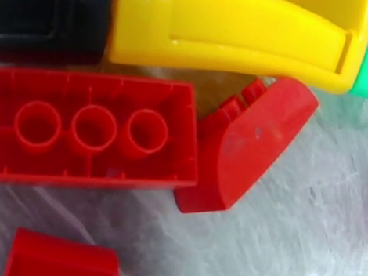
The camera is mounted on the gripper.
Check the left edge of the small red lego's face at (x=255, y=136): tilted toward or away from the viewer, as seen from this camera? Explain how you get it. Normal (right, down, forward): x=0.45, y=-0.21, z=-0.87
Result: toward the viewer
